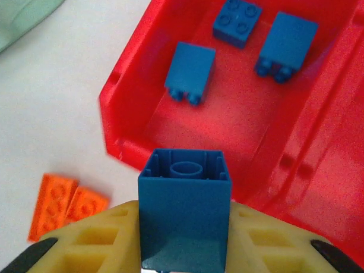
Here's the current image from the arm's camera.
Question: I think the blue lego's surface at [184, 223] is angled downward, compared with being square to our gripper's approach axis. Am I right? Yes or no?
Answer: No

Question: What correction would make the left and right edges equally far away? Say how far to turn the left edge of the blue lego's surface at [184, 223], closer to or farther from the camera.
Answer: Turn it 5 degrees closer to the camera

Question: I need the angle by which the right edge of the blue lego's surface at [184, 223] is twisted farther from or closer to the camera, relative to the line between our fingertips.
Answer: 5 degrees closer

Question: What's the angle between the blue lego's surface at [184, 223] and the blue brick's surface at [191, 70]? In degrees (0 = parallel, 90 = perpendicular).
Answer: 17 degrees

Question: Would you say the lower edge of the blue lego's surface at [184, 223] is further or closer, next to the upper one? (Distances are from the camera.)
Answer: Further

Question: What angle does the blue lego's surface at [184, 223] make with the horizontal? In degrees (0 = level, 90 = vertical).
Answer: 18 degrees

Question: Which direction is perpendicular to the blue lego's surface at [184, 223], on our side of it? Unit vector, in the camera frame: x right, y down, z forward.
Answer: x=-0.09, y=0.23, z=-0.97

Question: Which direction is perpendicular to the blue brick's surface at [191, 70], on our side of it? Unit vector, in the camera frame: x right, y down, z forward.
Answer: x=-0.13, y=-0.06, z=-0.99

